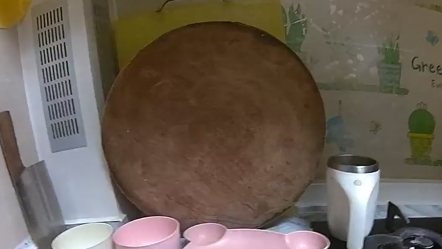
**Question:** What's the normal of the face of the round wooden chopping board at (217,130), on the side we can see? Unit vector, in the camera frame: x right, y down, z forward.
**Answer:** [0.05, 0.15, -0.99]

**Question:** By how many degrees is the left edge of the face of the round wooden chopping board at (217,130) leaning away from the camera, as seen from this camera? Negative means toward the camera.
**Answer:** -2

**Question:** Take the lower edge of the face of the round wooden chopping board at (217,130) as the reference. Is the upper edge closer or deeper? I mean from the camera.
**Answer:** Closer

